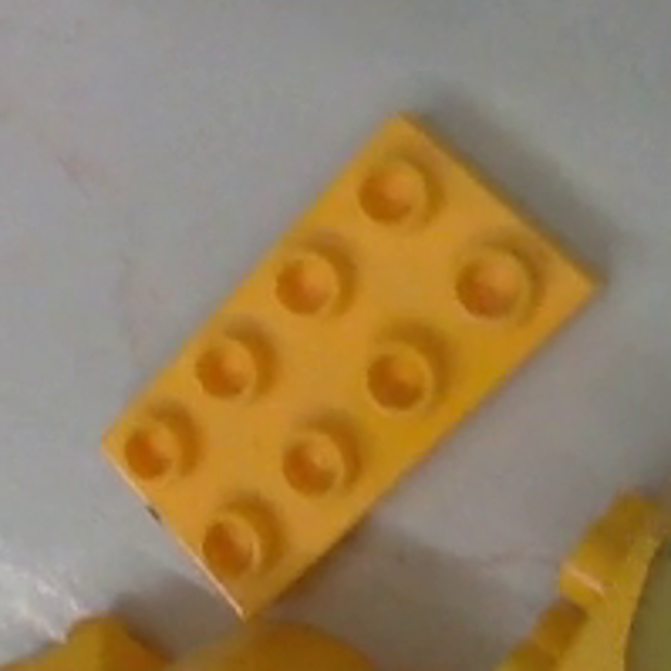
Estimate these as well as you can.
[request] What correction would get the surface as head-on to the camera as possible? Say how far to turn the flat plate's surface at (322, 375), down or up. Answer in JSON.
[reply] {"turn": "up", "degrees": 6}
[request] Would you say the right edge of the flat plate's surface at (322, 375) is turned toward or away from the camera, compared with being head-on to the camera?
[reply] toward
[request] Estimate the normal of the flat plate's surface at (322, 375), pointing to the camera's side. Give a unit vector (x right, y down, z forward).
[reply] x=-0.34, y=0.07, z=-0.94
